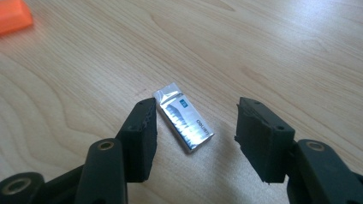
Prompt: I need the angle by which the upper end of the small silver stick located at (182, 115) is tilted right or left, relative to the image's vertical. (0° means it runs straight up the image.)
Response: 36 degrees left

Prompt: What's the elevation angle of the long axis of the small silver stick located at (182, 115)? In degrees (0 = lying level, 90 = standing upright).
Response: 1 degree

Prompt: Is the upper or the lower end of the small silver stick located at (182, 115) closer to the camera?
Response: lower

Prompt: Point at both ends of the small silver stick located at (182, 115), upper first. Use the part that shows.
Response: (162, 87) and (203, 143)

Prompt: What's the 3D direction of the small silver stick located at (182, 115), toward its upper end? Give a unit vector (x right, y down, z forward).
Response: x=-0.57, y=-0.75, z=0.33

